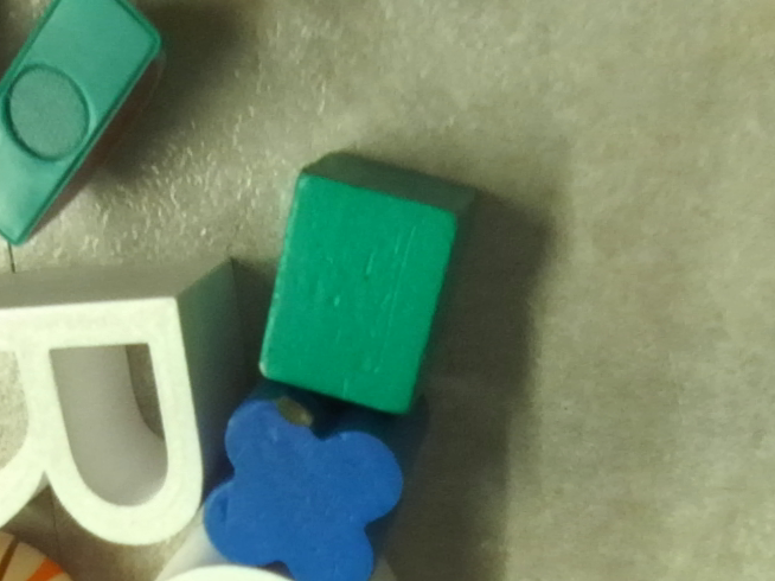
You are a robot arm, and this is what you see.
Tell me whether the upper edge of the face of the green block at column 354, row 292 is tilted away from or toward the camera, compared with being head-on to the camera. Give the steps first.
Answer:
Normal (right, down, forward): (-0.18, 0.18, -0.97)
Result: Toward.
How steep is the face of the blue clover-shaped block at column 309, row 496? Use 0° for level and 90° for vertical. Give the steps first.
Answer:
Normal (right, down, forward): (-0.18, 0.21, -0.96)
Up: (-0.16, 0.21, -0.96)
Result: 1°.
